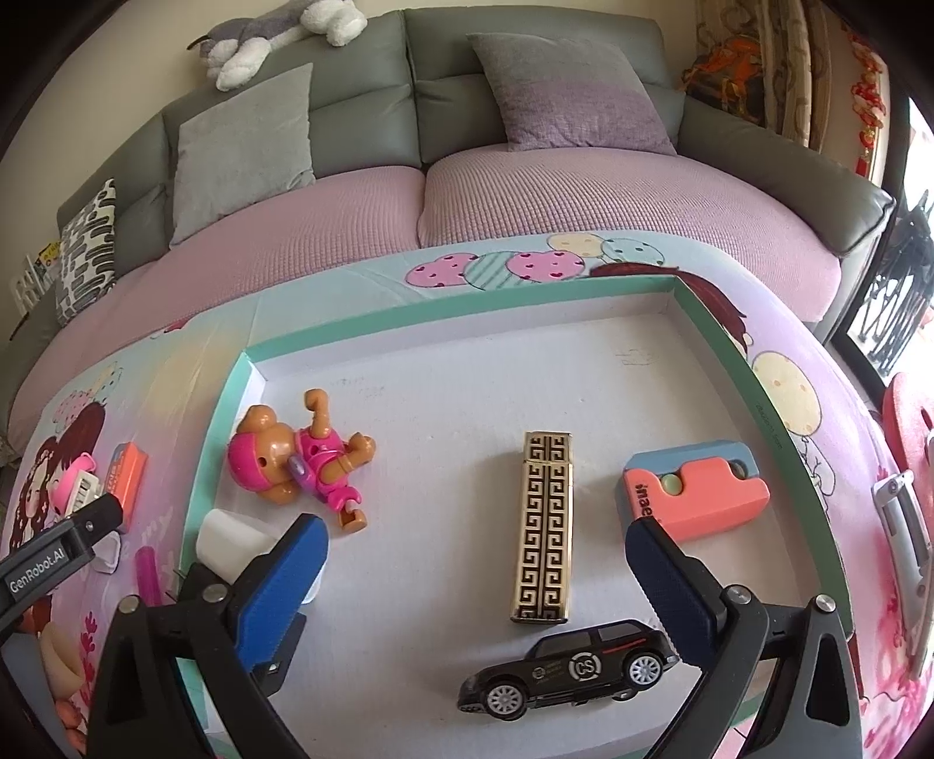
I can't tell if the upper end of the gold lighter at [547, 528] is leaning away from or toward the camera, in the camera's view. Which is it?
away
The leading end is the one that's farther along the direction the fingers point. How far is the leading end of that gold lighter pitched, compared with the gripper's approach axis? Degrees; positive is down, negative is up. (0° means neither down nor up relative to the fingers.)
-40
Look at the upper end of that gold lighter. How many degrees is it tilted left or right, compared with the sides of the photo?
right by 3°
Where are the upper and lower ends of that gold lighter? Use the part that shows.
[549, 431] and [540, 624]
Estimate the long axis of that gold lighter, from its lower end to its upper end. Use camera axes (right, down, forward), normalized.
(0.13, -0.76, 0.64)
